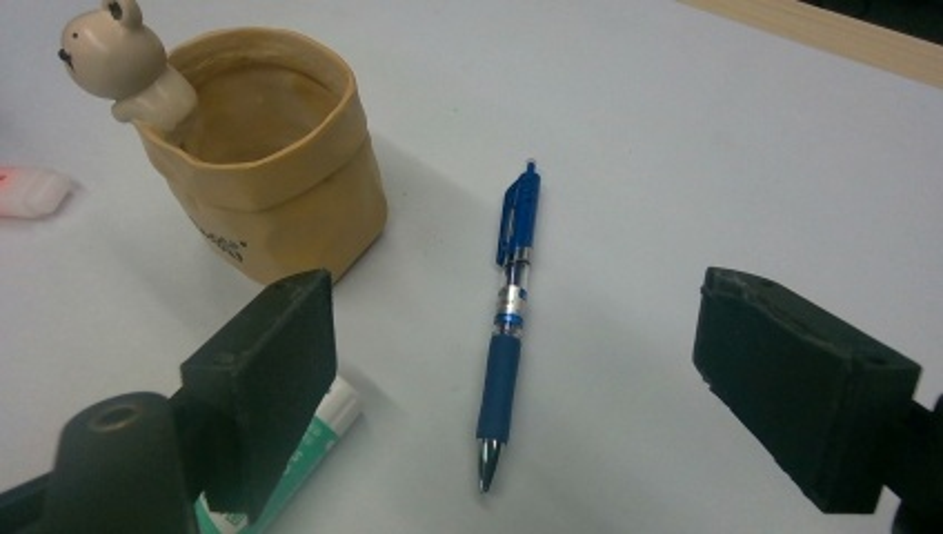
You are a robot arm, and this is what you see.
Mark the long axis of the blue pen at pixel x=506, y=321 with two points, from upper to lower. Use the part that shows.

x=525, y=162 and x=487, y=491

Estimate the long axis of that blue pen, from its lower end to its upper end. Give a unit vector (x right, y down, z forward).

[0.14, -0.82, 0.56]

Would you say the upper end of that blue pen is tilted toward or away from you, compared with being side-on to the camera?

Away from me

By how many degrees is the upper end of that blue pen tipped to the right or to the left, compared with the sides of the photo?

7° to the right

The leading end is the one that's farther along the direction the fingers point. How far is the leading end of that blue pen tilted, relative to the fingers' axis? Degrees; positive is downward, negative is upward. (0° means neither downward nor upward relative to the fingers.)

-38

